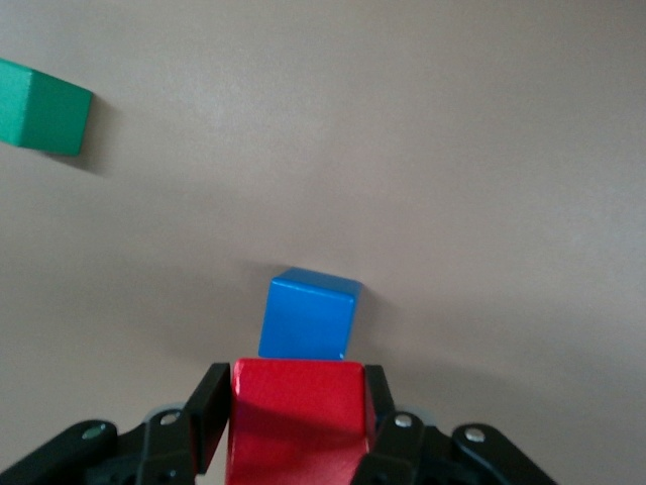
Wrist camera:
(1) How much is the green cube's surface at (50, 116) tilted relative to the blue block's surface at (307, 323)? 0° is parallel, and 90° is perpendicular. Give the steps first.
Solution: Normal (right, down, forward): (0.93, 0.33, -0.16)
Other normal: (-0.20, 0.10, -0.98)
Result: 90 degrees
